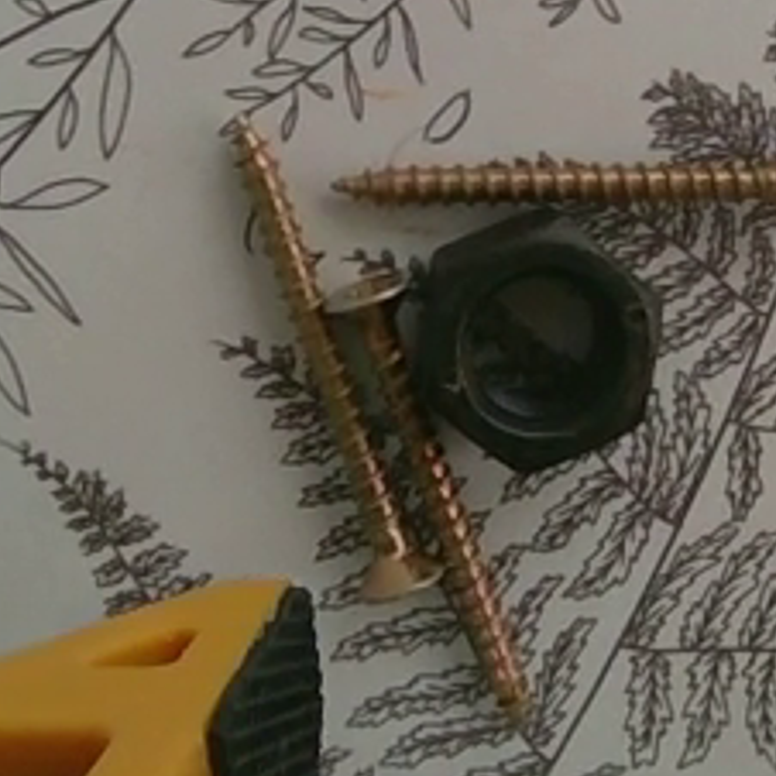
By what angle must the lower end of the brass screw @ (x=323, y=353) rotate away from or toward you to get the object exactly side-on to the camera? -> turn it toward me by 11 degrees
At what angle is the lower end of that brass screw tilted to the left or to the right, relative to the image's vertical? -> right by 19 degrees
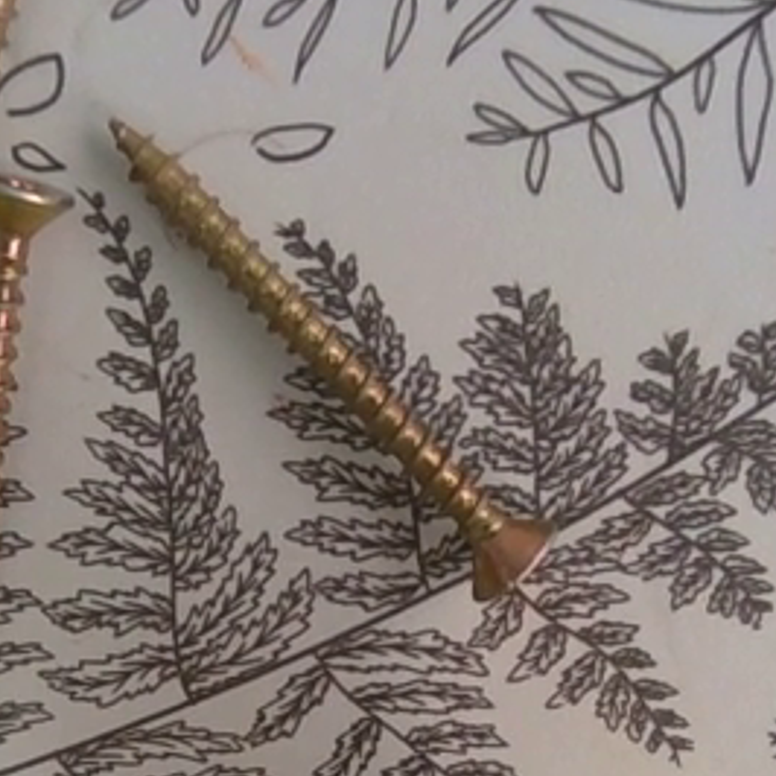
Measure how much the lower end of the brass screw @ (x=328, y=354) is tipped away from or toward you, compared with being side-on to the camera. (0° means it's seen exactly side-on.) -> away by 1 degree
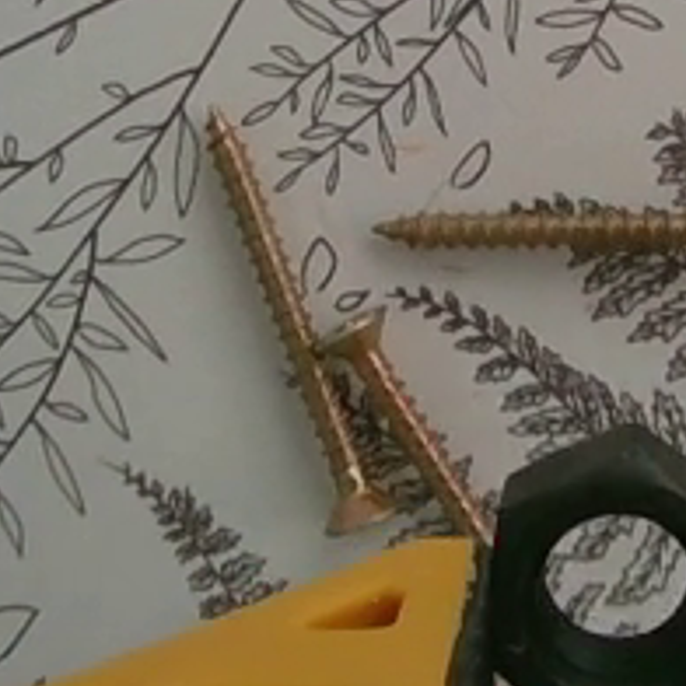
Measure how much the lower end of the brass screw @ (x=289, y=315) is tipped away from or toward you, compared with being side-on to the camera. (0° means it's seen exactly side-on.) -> away by 1 degree
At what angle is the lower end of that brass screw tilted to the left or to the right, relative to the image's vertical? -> right by 20 degrees
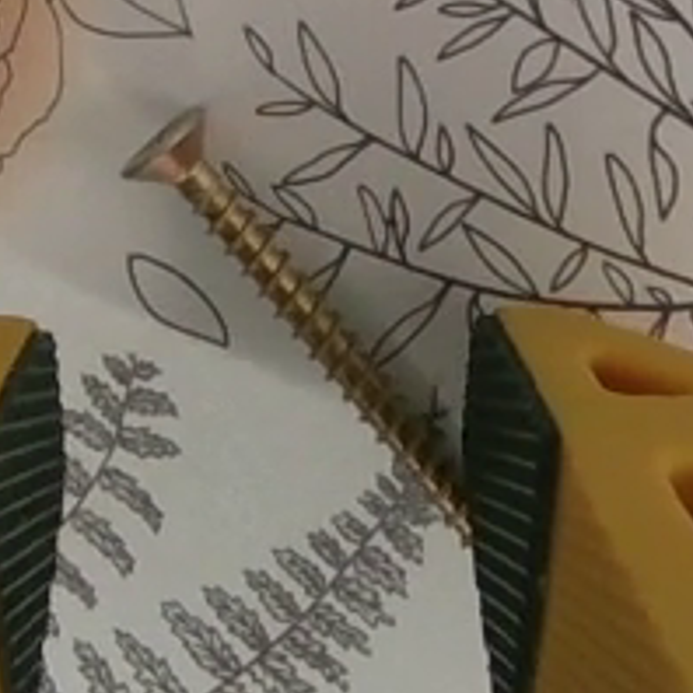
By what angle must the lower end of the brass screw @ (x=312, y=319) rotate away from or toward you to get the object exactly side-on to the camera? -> turn it toward me by 11 degrees
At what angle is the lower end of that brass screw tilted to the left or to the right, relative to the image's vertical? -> right by 39 degrees
